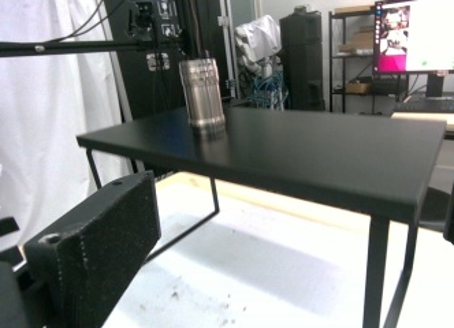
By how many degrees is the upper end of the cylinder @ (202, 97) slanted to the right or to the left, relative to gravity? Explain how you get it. Ends: upper (197, 59); lower (207, 133)
Axis, lower to upper (right, down, forward): x=-0.12, y=-0.94, z=-0.33
Up: x=-0.12, y=-0.93, z=-0.35
Result: 0°
